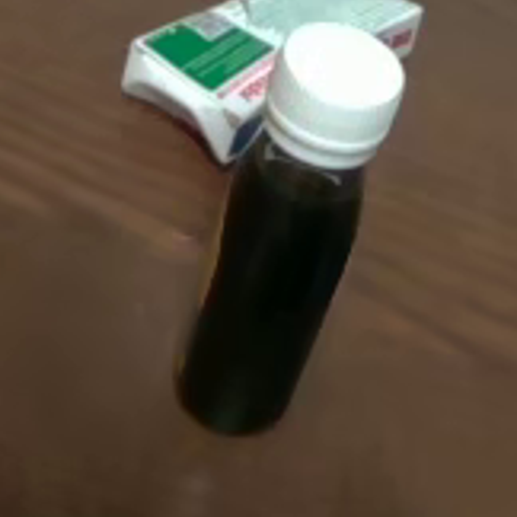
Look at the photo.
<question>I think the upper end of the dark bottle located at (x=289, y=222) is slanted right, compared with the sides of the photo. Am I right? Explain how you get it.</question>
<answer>Ends: upper (x=354, y=28); lower (x=219, y=431)
Result: Yes</answer>
